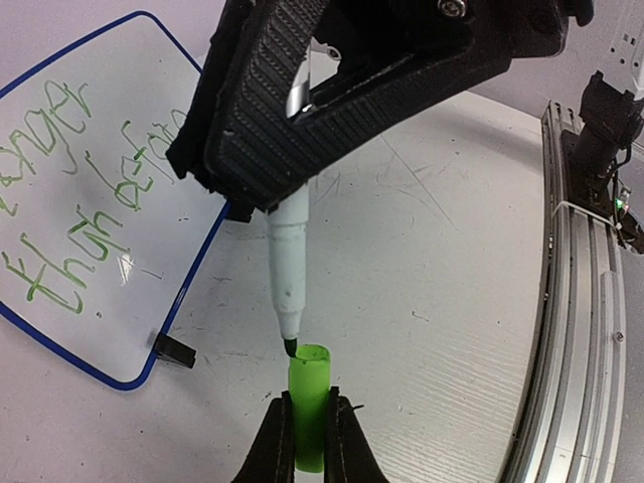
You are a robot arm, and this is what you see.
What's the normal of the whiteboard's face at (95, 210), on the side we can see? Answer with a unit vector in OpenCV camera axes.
(0.86, -0.23, -0.45)
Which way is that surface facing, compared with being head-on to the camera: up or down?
up
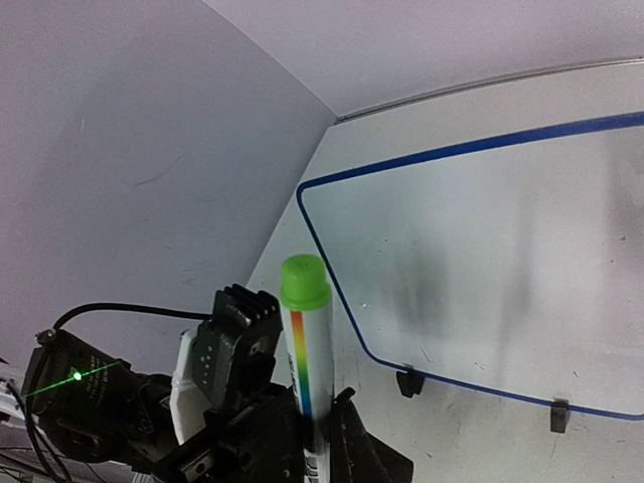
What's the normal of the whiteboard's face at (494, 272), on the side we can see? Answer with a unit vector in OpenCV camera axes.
(-0.69, 0.48, -0.55)
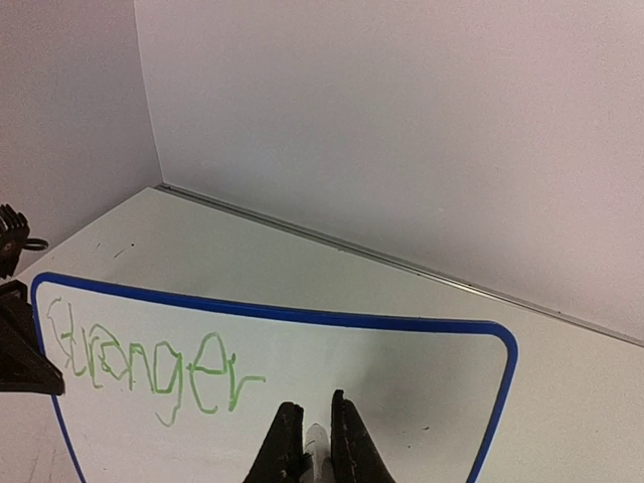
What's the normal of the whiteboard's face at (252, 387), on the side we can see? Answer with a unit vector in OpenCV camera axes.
(-0.09, 0.11, -0.99)
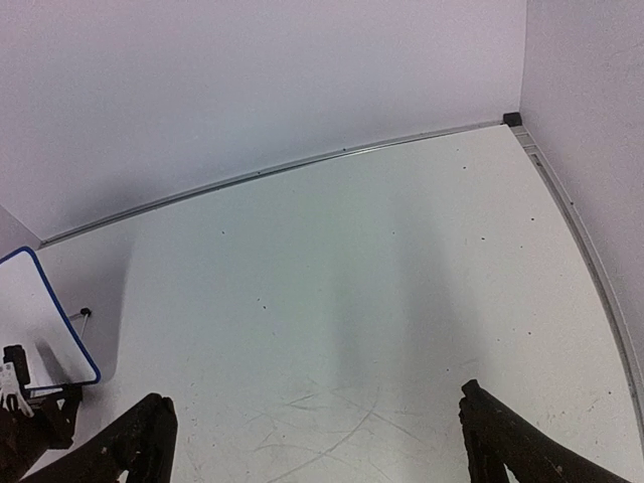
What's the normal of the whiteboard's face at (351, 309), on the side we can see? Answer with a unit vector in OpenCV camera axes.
(-0.28, -0.57, -0.77)
